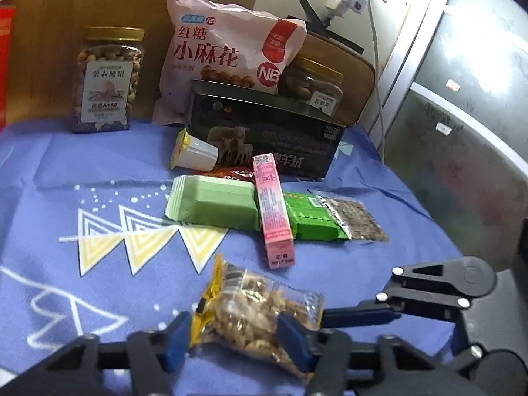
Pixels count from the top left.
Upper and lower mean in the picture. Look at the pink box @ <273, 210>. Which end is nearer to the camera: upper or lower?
Lower

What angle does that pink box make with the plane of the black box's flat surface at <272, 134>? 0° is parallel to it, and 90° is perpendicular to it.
74 deg

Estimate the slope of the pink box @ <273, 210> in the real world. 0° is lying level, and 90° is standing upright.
11 deg

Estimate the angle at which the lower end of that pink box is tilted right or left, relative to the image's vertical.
Right by 11 deg

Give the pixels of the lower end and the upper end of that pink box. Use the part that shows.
<283, 267> and <261, 154>

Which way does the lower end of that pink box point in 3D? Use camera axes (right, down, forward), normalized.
(0.12, 0.71, -0.70)

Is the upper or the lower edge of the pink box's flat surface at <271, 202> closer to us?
Lower

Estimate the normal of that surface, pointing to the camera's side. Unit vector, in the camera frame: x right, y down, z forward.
(-0.08, -0.71, -0.70)

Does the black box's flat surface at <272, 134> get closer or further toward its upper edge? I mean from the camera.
Closer

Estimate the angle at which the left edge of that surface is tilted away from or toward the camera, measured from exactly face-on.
Toward by 21 deg

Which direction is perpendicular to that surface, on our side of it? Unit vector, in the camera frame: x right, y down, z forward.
(0.31, 0.54, -0.78)

